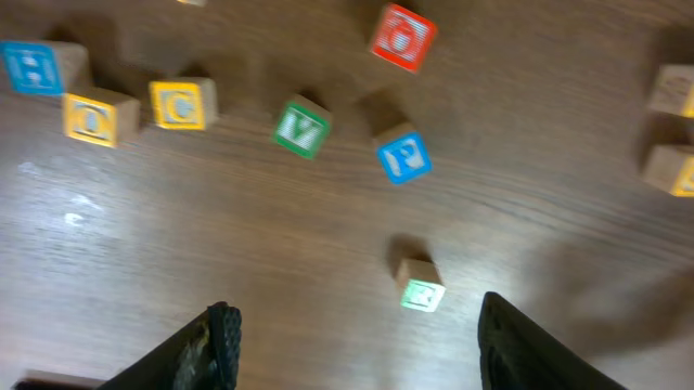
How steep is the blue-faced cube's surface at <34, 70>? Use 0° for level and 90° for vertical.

2°

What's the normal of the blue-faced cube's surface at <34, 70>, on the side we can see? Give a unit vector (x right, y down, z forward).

[0.04, 0.42, -0.91]

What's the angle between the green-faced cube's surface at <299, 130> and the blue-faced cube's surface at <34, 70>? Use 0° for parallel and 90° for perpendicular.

2°

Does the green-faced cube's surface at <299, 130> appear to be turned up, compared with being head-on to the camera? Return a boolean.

false

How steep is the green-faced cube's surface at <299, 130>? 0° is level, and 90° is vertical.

1°

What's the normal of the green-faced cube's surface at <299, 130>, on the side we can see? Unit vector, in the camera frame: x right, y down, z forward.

[0.00, 0.41, -0.91]

